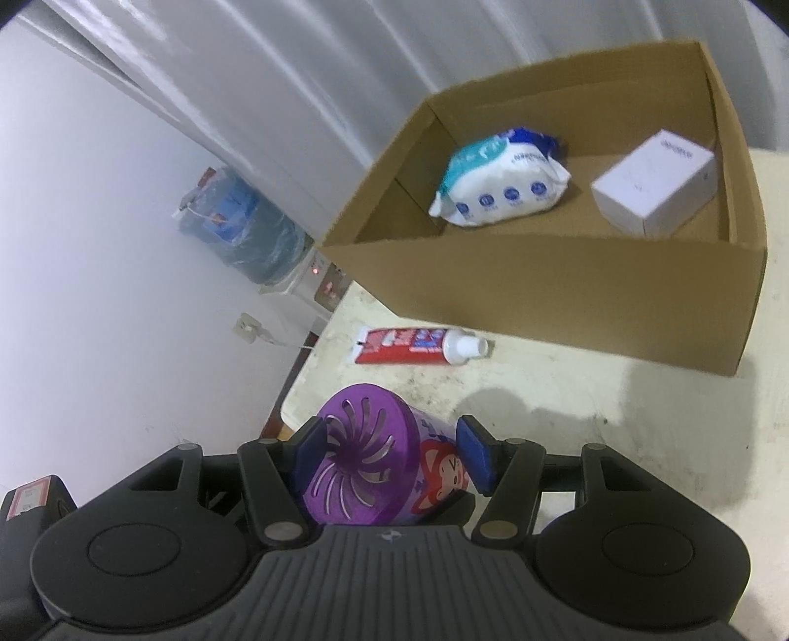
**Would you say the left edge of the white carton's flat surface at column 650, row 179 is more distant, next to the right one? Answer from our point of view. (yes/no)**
yes

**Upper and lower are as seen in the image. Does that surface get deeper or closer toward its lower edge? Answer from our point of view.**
closer

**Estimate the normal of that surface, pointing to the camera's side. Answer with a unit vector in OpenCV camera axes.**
(-0.63, -0.47, -0.62)

